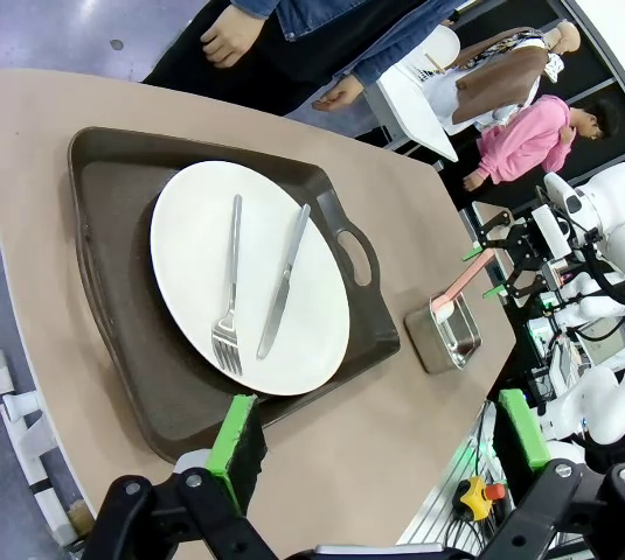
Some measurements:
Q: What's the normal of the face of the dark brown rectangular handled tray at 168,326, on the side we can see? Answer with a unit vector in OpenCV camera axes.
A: x=0.70, y=-0.38, z=-0.60
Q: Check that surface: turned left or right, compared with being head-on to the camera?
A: right
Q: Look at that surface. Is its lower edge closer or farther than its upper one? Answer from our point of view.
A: closer
